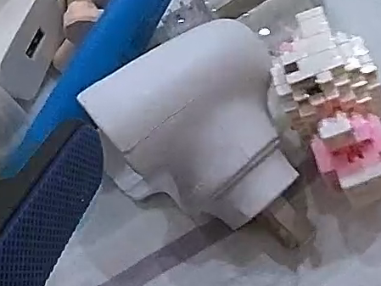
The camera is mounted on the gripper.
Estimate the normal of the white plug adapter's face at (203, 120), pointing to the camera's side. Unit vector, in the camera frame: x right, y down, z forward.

x=0.37, y=-0.06, z=-0.93

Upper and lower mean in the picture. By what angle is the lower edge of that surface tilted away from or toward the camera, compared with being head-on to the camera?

6 deg toward

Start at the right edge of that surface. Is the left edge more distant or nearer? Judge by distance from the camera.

nearer

